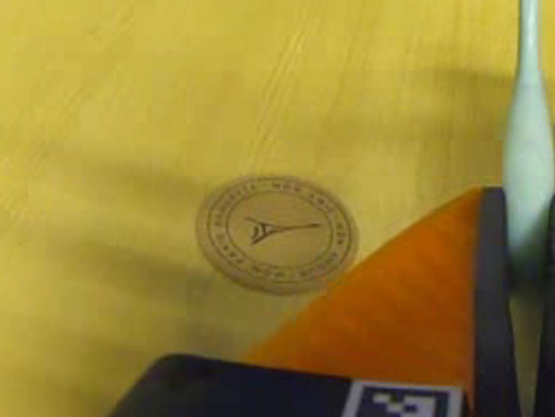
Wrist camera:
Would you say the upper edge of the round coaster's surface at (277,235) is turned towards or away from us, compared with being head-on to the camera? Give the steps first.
Normal (right, down, forward): x=0.05, y=-0.50, z=-0.86
Result: away from us
